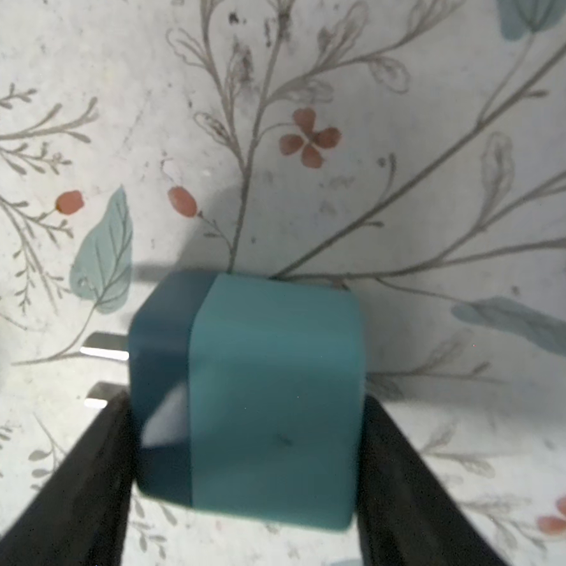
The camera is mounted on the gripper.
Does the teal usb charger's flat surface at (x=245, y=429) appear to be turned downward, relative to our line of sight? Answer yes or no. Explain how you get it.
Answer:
Normal (right, down, forward): (-0.10, 0.40, -0.91)
Result: yes
